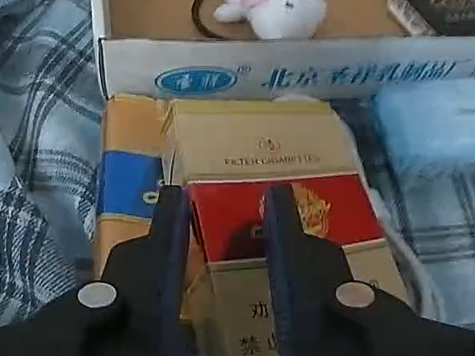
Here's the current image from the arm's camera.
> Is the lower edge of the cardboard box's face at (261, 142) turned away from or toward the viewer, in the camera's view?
toward the viewer
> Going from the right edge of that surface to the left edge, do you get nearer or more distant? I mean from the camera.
nearer
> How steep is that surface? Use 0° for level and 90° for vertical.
7 deg
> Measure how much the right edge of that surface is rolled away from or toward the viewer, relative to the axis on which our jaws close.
12 deg away from the viewer
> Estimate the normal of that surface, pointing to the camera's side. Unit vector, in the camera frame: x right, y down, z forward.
(0.23, -0.57, -0.79)
